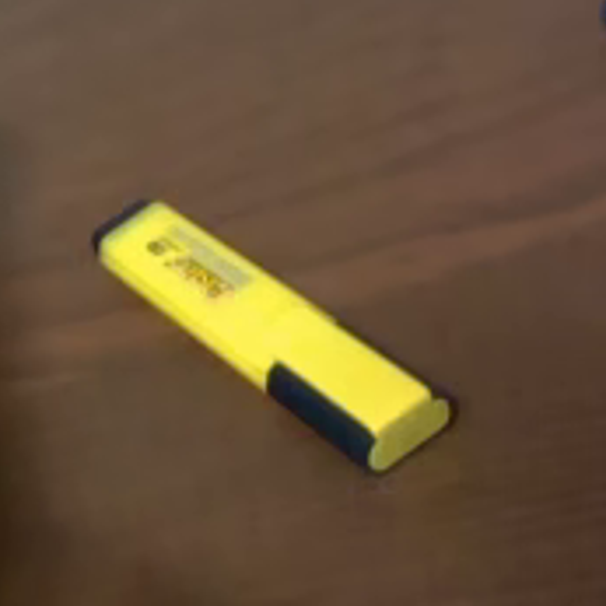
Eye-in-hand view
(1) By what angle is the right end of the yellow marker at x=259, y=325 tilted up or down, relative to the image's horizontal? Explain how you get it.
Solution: Ends: right x=424, y=447; left x=109, y=214
Result: 37 degrees down
